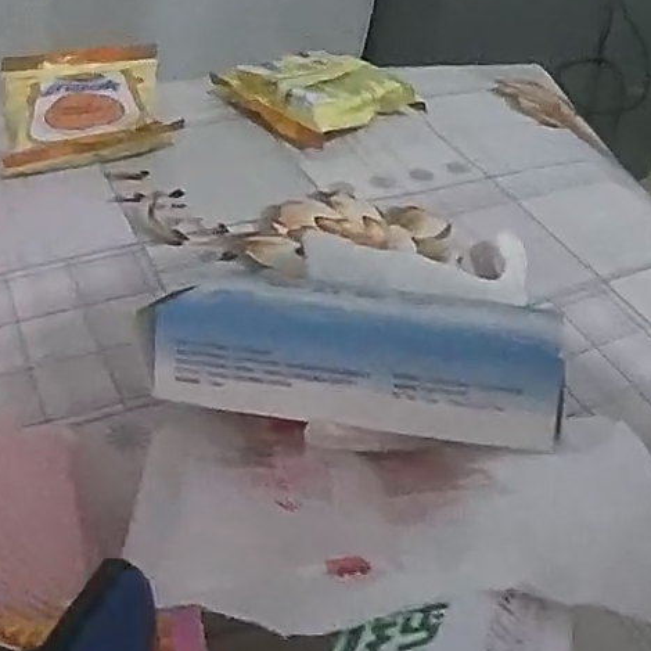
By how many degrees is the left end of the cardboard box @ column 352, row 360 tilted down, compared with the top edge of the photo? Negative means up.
-7

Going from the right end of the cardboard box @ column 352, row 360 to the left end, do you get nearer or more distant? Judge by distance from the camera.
More distant

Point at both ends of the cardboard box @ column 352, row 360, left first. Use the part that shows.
column 140, row 334 and column 565, row 385

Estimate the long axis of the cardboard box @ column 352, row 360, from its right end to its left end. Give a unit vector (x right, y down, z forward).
[-0.98, -0.11, 0.18]

